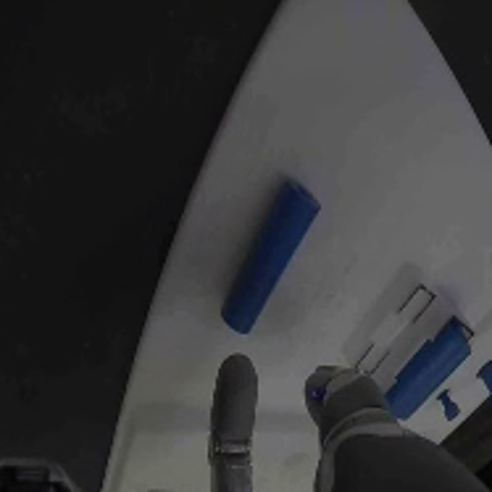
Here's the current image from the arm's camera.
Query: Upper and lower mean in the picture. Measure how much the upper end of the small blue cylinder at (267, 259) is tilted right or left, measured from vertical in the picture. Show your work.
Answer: Ends: upper (305, 190); lower (232, 328)
Result: 28 degrees right.
